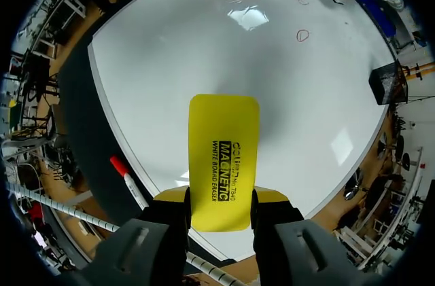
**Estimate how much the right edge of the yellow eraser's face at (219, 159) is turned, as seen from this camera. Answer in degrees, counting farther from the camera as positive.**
2

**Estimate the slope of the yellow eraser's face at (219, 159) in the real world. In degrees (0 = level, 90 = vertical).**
5°

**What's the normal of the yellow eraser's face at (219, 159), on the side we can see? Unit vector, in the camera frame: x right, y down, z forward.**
x=0.03, y=0.05, z=-1.00

